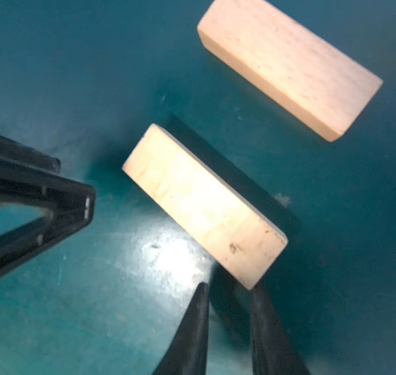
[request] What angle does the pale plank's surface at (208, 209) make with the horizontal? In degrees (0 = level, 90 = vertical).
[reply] 0 degrees
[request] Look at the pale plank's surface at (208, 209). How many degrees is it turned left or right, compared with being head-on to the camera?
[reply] left by 14 degrees
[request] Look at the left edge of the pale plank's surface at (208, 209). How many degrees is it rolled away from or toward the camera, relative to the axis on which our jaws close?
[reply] away by 10 degrees
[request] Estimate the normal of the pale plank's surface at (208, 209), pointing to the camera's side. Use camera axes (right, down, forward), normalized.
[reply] x=-0.28, y=0.02, z=-0.96
